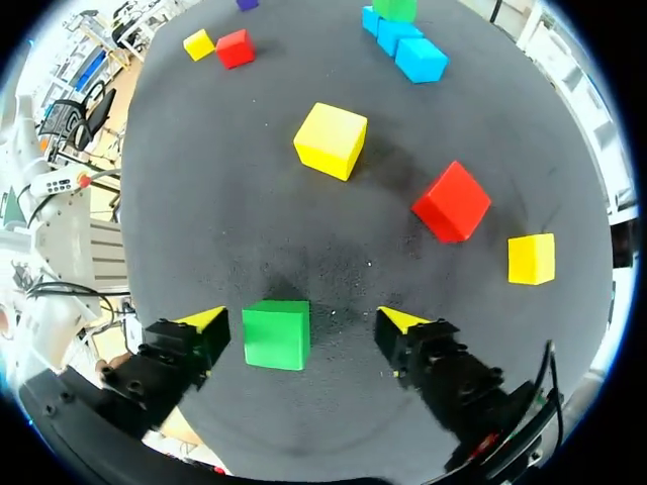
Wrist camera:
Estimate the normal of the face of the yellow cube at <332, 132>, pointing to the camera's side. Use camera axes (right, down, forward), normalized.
(-0.09, -0.06, -0.99)

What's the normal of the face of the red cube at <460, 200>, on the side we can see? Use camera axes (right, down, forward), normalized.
(-0.12, -0.06, -0.99)

